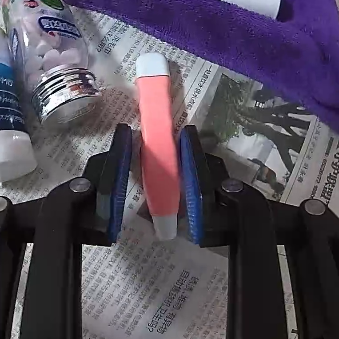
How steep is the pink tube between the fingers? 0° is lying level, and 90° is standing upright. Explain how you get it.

Ends: upper <153, 52>; lower <165, 240>
Axis, lower to upper (right, down, forward): [-0.07, -1.00, 0.06]
Up: [0.07, -0.10, -0.99]
Result: 2°.

